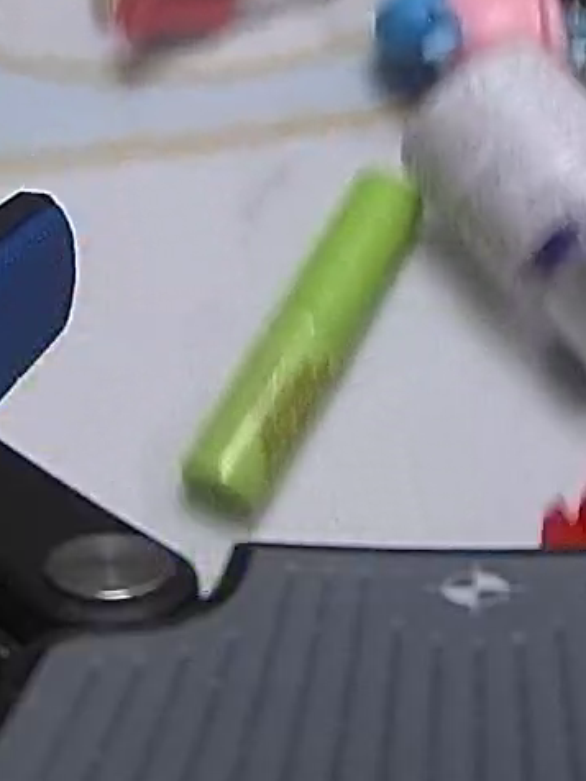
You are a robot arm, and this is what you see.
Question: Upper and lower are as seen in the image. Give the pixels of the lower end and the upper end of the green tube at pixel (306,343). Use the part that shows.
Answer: (206,508) and (405,176)

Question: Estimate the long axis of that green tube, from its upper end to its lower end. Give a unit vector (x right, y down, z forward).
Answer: x=-0.46, y=0.79, z=-0.40

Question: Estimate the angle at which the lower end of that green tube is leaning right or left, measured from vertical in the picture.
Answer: 31 degrees left

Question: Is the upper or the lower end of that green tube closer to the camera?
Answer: The lower end

